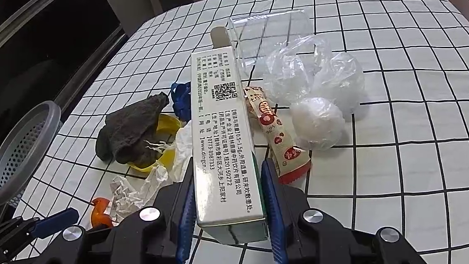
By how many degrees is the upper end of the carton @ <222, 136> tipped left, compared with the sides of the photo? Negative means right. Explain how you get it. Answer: Ends: upper <210, 28>; lower <235, 244>
Result: 7
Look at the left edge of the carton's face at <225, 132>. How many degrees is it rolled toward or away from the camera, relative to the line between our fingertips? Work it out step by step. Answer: Normal (right, down, forward): [-0.18, -0.51, -0.84]
Line between the fingertips: [1.00, 0.00, 0.02]
Result: away by 12°
